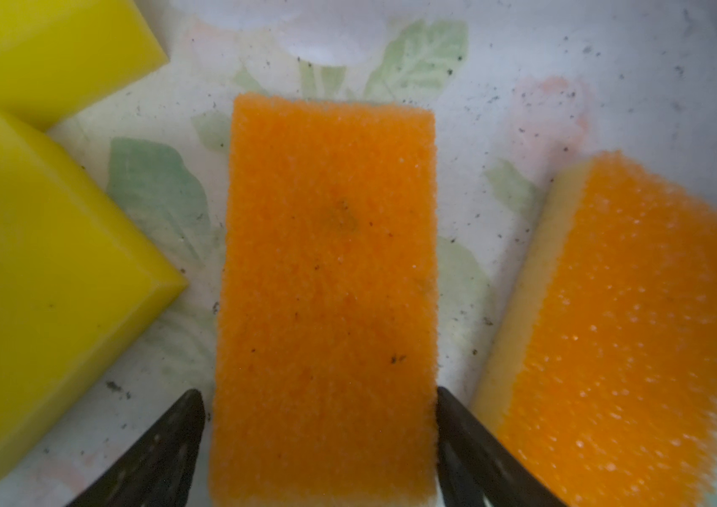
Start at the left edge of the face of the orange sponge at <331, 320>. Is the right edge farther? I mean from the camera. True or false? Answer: true
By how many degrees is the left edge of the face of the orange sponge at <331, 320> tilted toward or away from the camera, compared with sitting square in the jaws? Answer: 5° toward
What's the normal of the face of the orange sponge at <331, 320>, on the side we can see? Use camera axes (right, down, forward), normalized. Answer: x=0.23, y=-0.07, z=-0.97
